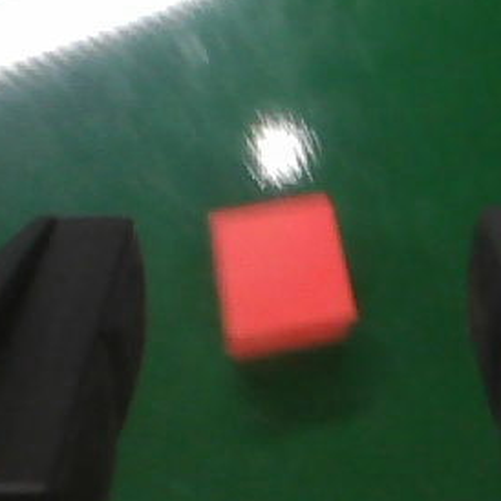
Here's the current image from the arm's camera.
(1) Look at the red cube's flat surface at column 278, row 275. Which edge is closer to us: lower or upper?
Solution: lower
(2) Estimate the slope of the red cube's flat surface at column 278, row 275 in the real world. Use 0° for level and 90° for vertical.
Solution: 4 deg
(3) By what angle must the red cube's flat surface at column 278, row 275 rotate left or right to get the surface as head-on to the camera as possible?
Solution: turn it 1 deg right
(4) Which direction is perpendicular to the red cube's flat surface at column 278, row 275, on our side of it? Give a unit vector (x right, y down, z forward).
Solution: [-0.04, -0.31, -0.95]
